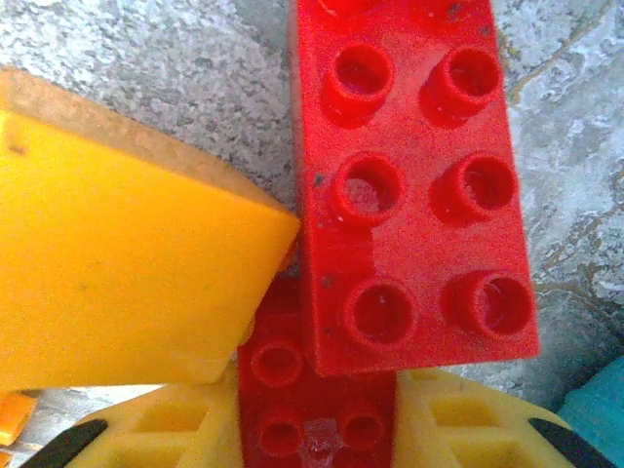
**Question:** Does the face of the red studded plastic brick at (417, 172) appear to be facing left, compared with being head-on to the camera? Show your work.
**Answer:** Normal (right, down, forward): x=0.10, y=-0.05, z=-0.99
Result: No.

